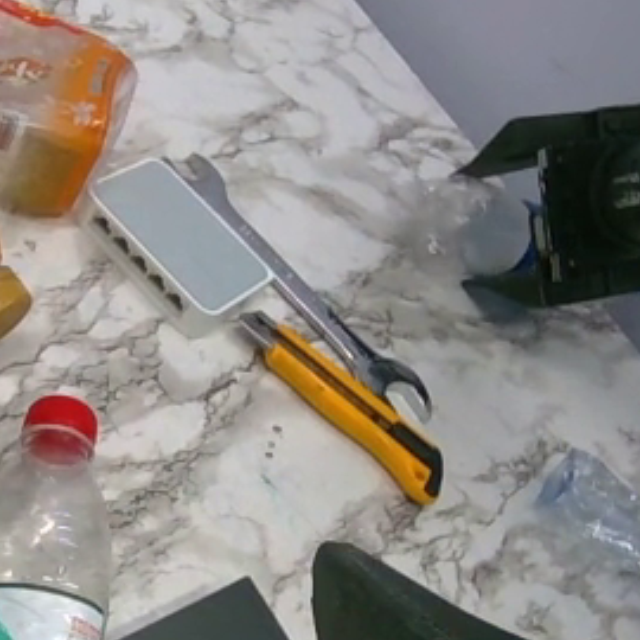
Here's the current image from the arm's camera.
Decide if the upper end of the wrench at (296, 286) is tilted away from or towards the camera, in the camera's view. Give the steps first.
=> Ends: upper (172, 151); lower (421, 424)
Axis, lower to upper (right, down, forward): [-0.66, -0.74, 0.13]
Result: away from the camera
